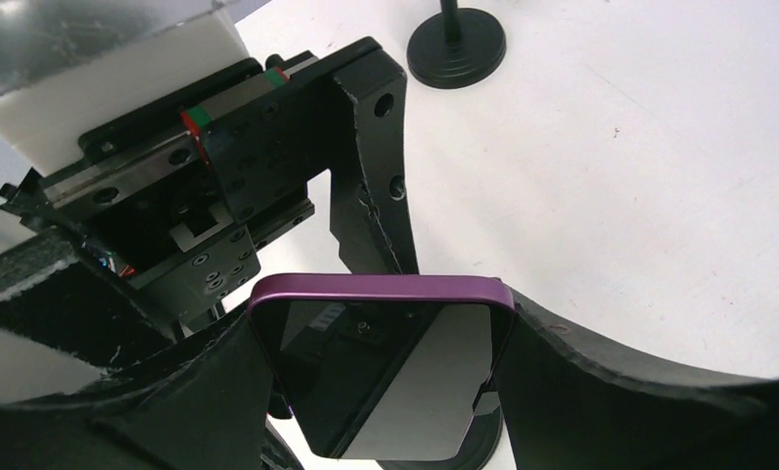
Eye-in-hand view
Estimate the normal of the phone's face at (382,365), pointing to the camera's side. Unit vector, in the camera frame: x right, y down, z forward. (0.00, 0.57, -0.82)
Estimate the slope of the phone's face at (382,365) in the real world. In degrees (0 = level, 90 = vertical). 61 deg
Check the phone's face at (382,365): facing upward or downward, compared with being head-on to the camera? Down
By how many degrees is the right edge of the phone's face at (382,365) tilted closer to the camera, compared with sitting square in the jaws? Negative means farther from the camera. 1
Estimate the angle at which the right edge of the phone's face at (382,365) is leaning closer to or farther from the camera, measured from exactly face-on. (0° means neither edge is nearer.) Closer by 1 deg
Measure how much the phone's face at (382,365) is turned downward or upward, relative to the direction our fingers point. Up by 16 deg
